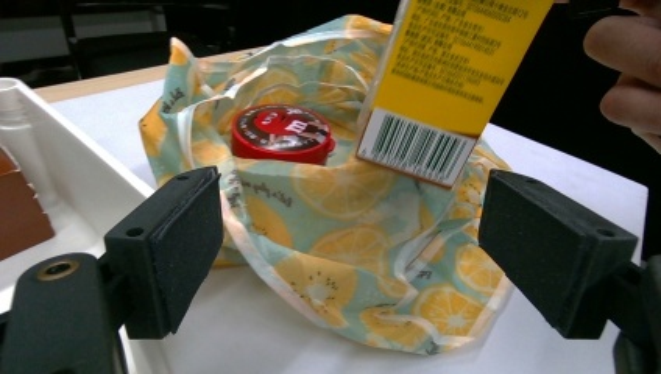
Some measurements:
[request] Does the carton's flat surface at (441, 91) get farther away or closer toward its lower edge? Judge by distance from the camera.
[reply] Farther away.
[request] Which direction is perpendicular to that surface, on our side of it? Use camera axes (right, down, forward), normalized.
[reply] [-0.13, 0.41, -0.90]
